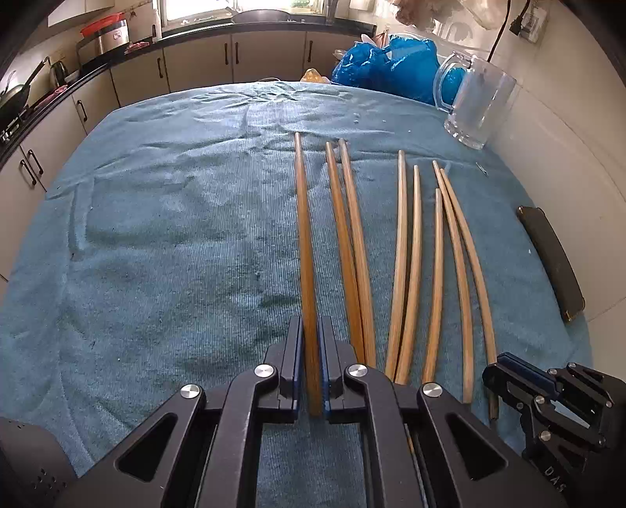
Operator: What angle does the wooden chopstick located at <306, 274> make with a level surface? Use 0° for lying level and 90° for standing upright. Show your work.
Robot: Ends: upper <299, 132>; lower <315, 416>
Axis, lower to upper (right, down, forward): (-0.06, -0.84, 0.54)
Up: (0.12, -0.52, -0.84)
Result: 1°.
